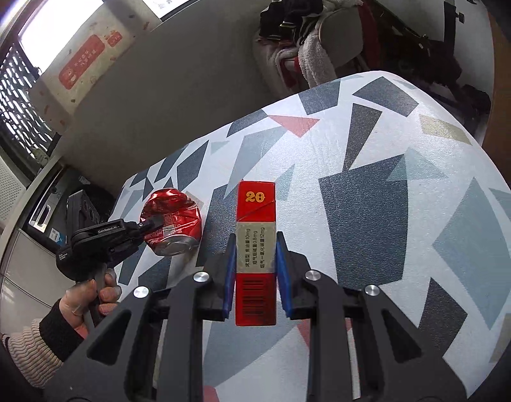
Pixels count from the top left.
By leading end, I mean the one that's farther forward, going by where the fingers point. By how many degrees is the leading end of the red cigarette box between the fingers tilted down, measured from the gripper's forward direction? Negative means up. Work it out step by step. Ends: upper 255,181; lower 256,326
Axis, lower to upper (right, down, forward): (0.00, -0.95, 0.31)
Fingers: (0.00, -0.30, 0.95)
Result: -54
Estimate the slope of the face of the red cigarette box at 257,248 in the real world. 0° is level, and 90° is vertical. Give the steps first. Normal (right, down, forward): (0.03, -0.32, -0.95)
Up: (-0.49, -0.53, -0.69)
Result: 36 degrees
